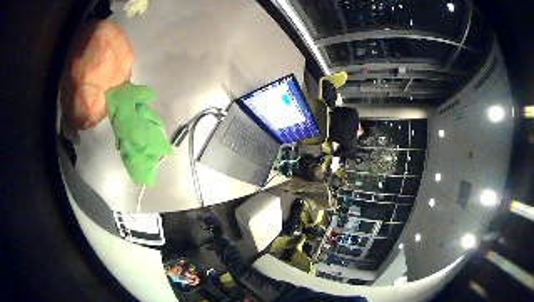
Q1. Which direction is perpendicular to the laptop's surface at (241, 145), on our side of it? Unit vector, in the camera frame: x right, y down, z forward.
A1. [0.75, 0.17, -0.64]

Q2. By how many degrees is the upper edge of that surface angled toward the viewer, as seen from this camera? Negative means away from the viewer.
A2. 11

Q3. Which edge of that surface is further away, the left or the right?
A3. Right

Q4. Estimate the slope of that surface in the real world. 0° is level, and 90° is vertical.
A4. 1°

